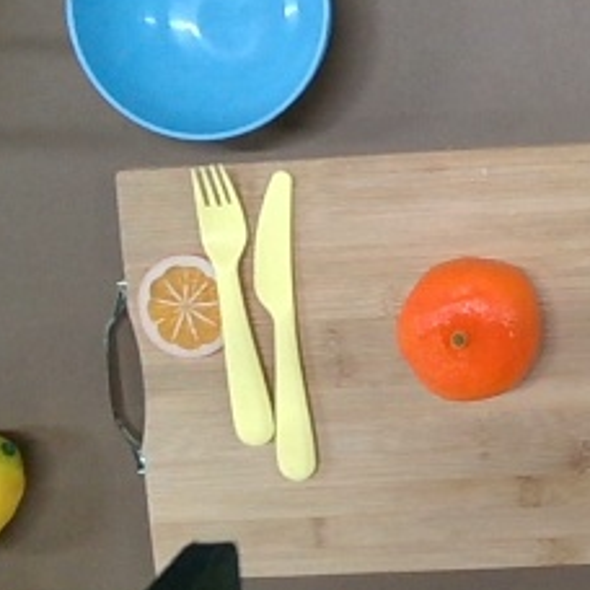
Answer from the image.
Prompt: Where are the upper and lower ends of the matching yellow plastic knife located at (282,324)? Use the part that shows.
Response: (266,173) and (300,479)

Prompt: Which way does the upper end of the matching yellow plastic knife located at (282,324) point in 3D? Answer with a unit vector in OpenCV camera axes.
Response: x=-0.12, y=-0.98, z=-0.16

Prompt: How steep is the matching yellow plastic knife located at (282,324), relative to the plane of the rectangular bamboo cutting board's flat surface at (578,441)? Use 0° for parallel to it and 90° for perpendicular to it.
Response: 0 degrees

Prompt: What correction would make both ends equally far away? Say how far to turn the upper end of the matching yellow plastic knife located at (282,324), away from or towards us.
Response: Turn it 11 degrees away from us

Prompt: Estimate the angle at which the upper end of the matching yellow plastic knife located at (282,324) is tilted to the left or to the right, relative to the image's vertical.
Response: 6 degrees left

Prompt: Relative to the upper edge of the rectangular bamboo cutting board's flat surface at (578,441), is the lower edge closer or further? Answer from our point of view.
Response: Further

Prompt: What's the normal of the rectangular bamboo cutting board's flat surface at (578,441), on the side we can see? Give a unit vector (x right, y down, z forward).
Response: x=-0.30, y=0.20, z=-0.93

